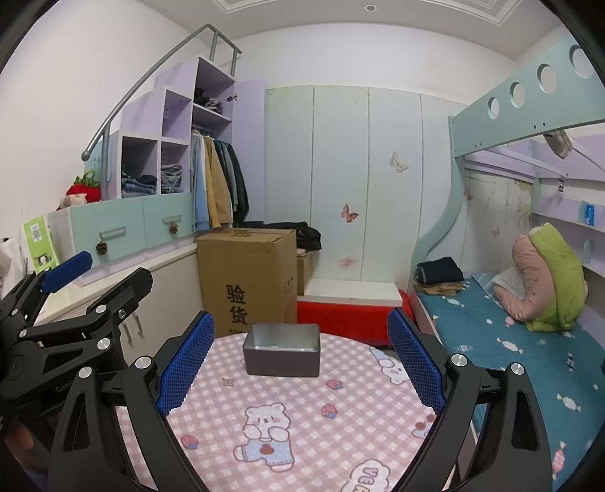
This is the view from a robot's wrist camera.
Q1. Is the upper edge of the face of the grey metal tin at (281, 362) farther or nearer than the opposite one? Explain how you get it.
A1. Normal (right, down, forward): (-0.02, 0.23, -0.97)
Result: Nearer.

